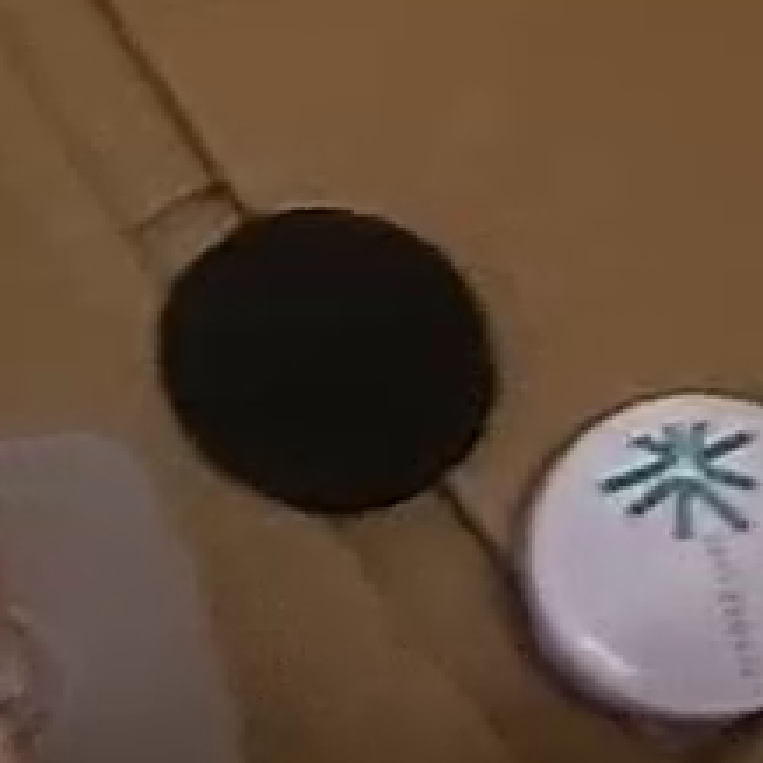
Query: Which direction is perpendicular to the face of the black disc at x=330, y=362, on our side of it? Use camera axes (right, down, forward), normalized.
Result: x=0.08, y=-0.16, z=-0.98
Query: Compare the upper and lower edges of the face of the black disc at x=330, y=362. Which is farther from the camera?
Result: upper
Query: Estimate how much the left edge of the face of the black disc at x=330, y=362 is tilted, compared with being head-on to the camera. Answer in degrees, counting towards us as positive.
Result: 3
